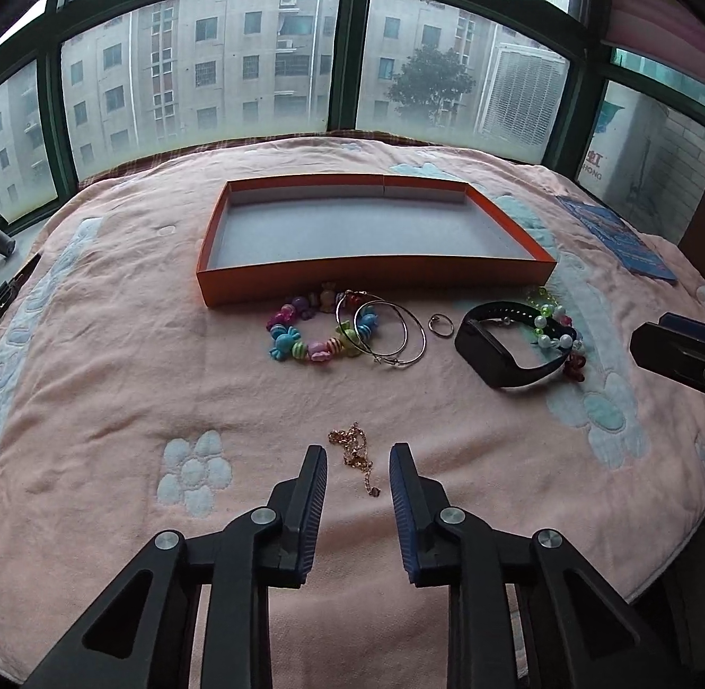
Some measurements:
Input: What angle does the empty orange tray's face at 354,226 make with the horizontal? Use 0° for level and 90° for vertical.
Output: 1°.
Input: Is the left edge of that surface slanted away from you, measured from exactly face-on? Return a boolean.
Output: False
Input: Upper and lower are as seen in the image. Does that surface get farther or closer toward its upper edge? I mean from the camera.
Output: Farther.
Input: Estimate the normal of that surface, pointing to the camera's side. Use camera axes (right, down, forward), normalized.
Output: [0.08, -0.65, -0.75]
